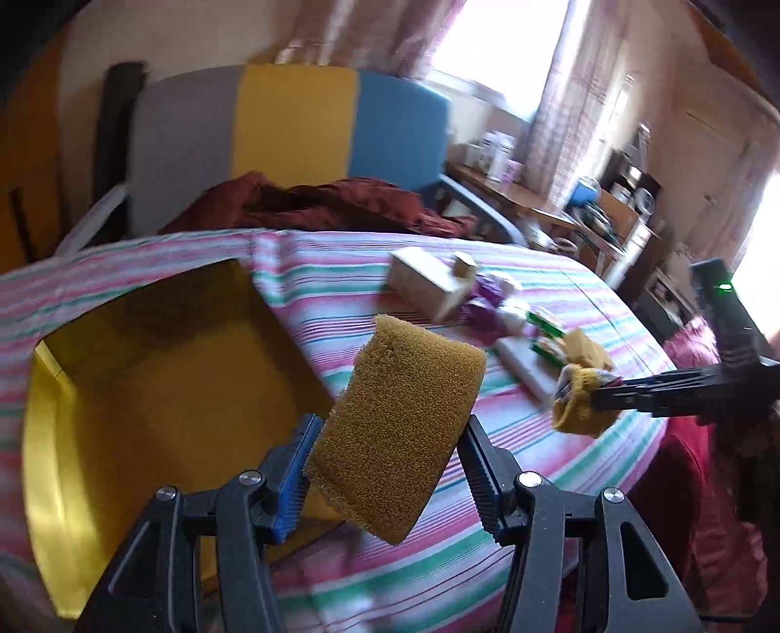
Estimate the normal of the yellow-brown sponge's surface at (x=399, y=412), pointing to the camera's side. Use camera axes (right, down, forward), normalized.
[0.04, -0.58, -0.81]
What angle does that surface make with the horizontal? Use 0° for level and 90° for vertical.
18°
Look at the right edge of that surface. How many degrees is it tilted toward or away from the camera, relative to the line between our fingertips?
1° away
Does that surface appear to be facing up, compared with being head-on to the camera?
Yes
